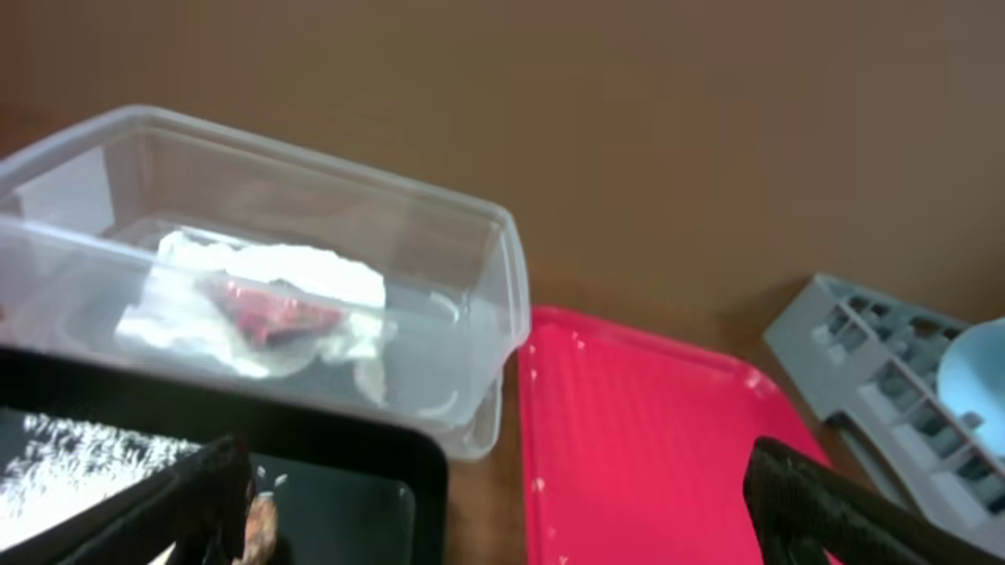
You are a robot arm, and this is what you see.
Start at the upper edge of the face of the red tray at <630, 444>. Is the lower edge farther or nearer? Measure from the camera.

Nearer

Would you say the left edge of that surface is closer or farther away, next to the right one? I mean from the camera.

Closer

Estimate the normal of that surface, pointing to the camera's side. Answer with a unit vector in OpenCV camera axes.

x=0.32, y=-0.79, z=-0.52

